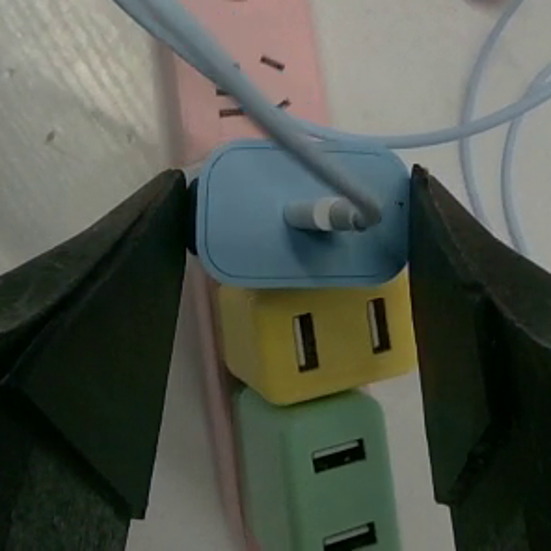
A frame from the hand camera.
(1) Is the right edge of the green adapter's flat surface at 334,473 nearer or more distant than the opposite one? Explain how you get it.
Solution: Normal (right, down, forward): [0.28, 0.04, -0.96]
Result: More distant.
